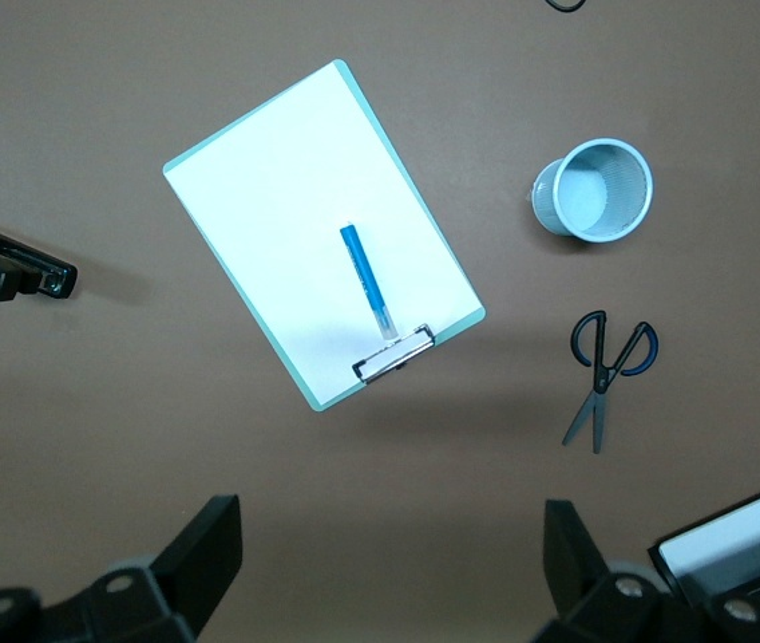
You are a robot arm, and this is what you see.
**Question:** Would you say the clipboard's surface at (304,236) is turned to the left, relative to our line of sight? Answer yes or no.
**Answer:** Yes

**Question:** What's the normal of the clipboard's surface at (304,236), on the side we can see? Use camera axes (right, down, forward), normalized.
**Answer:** (-0.08, 0.14, -0.99)

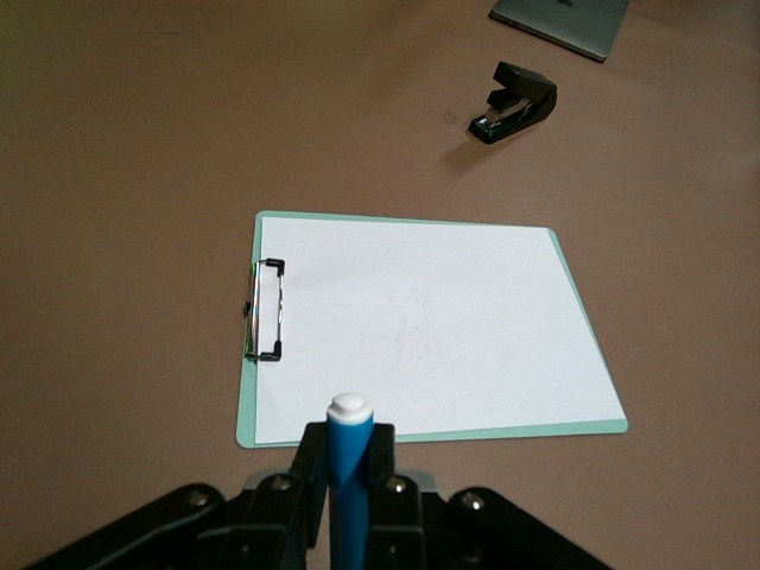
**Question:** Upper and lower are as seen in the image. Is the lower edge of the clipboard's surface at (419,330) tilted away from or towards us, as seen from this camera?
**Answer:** Towards us

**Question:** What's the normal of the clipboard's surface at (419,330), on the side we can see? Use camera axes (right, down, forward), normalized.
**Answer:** (0.18, -0.57, -0.80)

